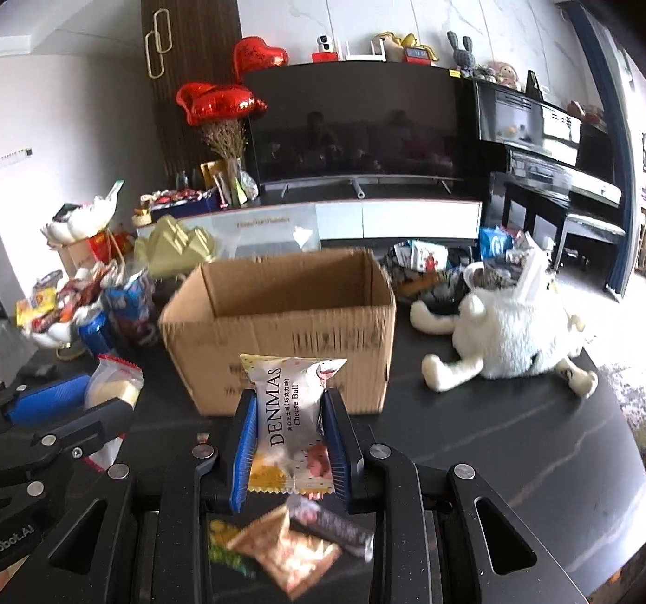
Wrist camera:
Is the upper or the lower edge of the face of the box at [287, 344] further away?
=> The lower edge
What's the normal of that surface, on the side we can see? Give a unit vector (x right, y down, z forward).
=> (0.02, 0.53, -0.84)
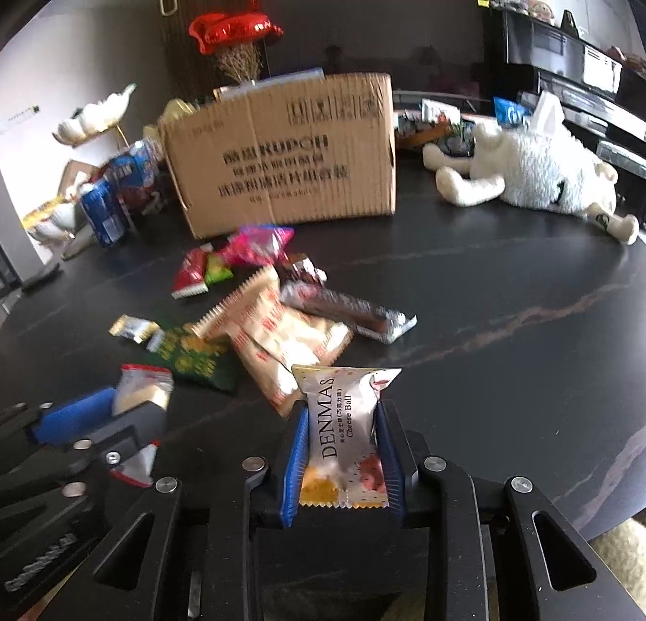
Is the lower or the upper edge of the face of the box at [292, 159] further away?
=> The lower edge
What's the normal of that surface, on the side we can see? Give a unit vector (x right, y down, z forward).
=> (-0.02, 0.71, -0.71)
